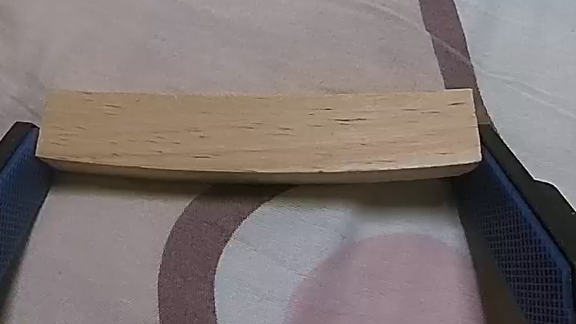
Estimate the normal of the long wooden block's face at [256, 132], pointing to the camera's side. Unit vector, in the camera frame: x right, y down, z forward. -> [-0.02, -0.27, -0.96]
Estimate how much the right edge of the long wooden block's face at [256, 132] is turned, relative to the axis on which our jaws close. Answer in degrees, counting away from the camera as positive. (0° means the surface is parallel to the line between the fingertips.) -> -5
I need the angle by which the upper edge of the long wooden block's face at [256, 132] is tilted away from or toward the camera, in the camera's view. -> 19° away from the camera
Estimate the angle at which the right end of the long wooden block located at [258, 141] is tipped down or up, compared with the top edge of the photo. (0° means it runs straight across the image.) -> 0°
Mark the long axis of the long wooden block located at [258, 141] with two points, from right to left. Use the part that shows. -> [480, 131] and [37, 129]
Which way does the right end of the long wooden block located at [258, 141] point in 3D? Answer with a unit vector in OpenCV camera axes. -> [1.00, 0.00, -0.02]
